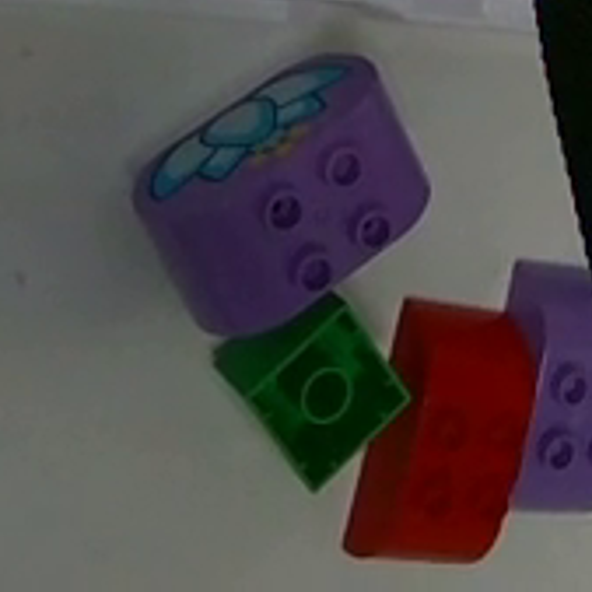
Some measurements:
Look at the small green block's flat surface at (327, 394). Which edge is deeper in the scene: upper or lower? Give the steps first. Normal (right, down, forward): (0.38, 0.31, -0.87)
Result: the lower edge
